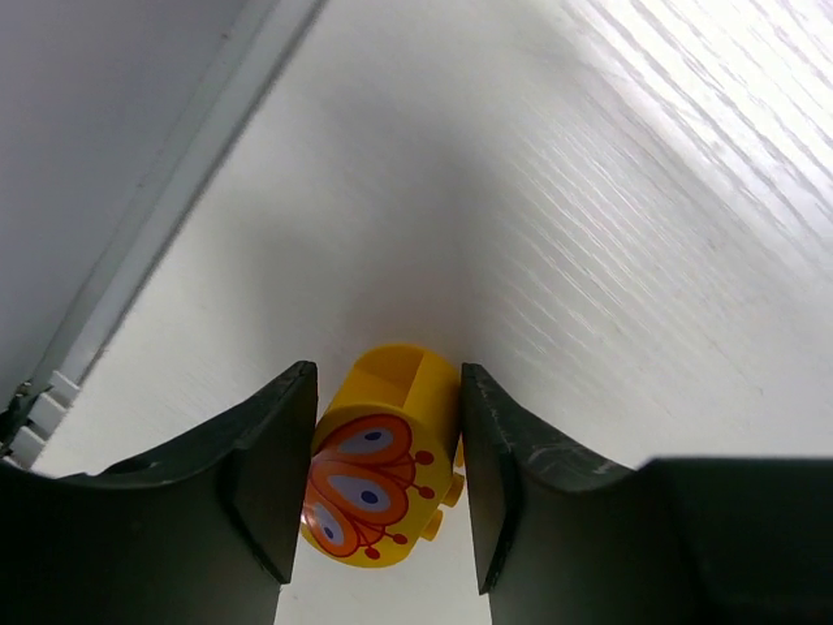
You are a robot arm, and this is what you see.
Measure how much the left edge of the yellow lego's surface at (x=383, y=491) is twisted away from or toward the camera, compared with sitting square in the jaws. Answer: 9° away
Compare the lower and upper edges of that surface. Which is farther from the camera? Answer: Lower
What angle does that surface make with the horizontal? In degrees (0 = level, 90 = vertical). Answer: 5°
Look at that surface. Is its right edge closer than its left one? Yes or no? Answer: Yes
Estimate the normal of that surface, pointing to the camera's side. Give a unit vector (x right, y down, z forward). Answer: [-0.16, 0.35, -0.92]
